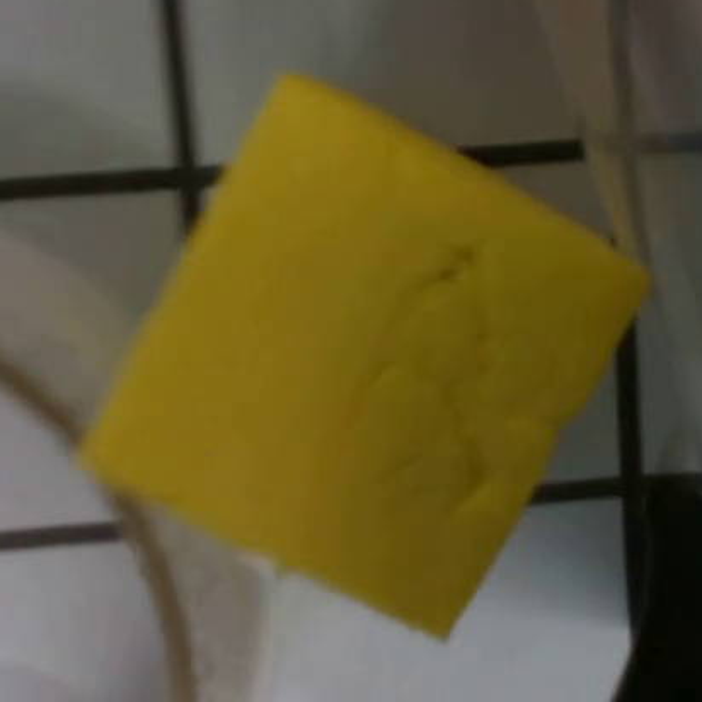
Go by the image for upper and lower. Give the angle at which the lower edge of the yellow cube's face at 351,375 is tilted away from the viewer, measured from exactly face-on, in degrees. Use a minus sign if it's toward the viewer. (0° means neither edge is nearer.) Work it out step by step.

Normal (right, down, forward): (0.02, 0.12, -0.99)
Result: 8

